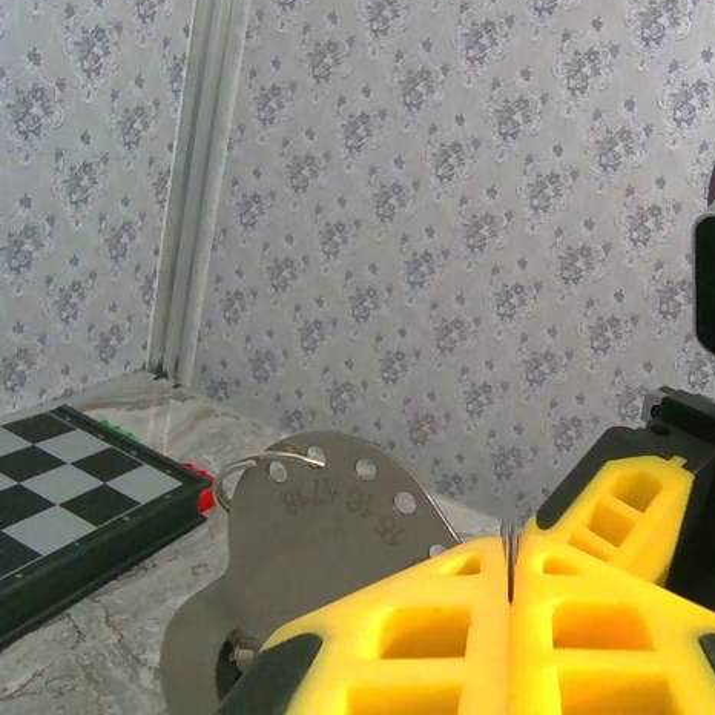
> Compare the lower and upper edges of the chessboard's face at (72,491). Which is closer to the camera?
The lower edge.
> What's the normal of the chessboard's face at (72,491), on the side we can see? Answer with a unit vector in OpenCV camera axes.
[0.22, -0.90, -0.37]
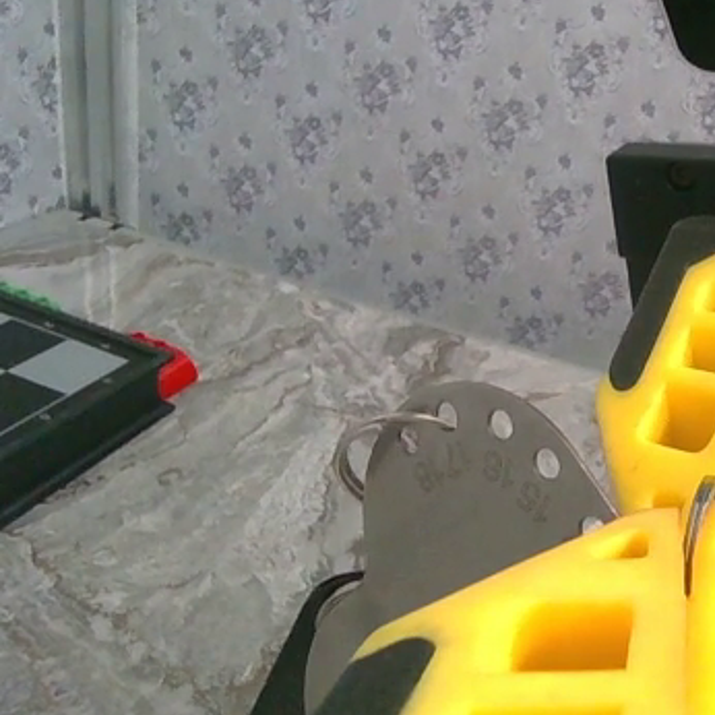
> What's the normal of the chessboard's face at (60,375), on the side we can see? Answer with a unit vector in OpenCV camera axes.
[0.08, -0.82, -0.56]
